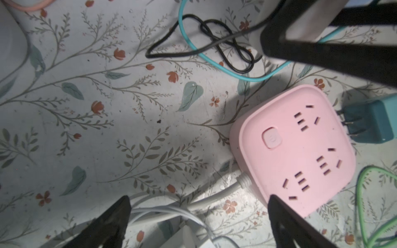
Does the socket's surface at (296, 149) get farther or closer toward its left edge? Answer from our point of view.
Closer
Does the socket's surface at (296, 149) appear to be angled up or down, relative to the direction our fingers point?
Up
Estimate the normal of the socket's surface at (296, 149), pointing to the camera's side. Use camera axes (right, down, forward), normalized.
(0.10, -0.05, -0.99)
